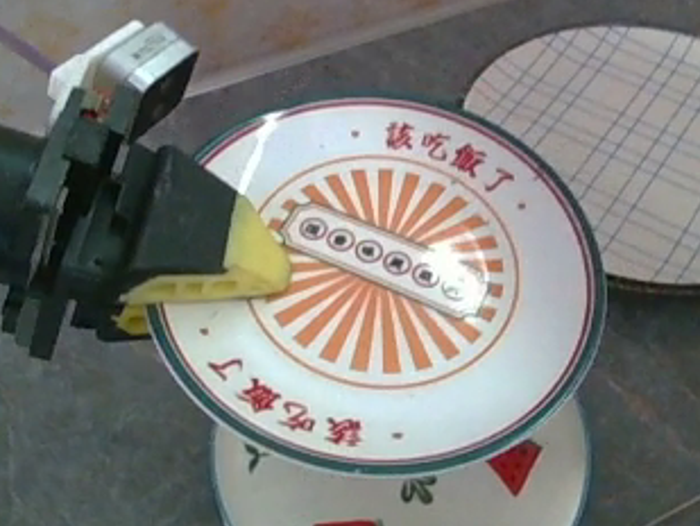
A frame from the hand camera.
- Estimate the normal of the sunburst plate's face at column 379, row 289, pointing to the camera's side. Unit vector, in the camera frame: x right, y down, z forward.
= x=0.06, y=-0.55, z=-0.84
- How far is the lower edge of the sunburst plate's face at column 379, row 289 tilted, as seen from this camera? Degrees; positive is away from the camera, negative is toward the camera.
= -32
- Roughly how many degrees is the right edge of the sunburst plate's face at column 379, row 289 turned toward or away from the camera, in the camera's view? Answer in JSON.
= {"direction": "away", "degrees": 6}
